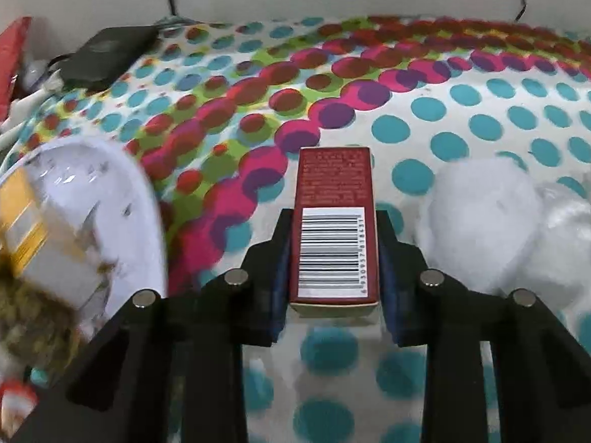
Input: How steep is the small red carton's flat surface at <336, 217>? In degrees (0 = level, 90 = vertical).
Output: 1°
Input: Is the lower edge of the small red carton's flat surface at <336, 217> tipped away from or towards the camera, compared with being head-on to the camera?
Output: Towards
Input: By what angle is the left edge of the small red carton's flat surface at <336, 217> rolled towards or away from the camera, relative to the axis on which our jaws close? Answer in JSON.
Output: {"direction": "away", "degrees": 3}
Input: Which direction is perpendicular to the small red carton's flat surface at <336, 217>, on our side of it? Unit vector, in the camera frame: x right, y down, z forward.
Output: [-0.14, -0.46, -0.88]
